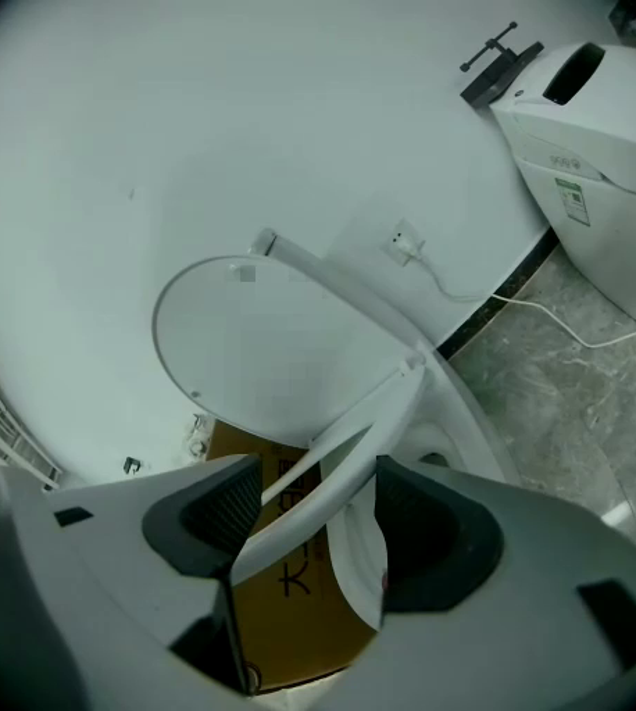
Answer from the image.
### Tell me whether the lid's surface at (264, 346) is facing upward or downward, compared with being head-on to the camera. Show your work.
Normal (right, down, forward): [0.00, 0.61, -0.80]
Result: down

